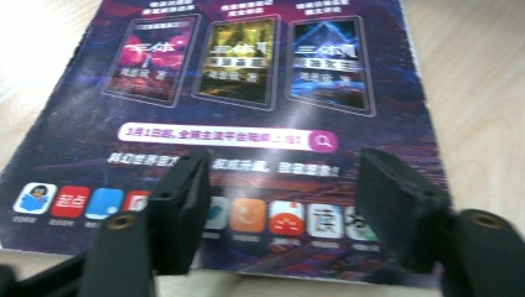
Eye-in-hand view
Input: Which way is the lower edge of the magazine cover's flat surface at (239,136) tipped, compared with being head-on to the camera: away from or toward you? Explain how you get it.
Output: Normal (right, down, forward): [-0.05, -0.44, -0.89]
Result: Toward me
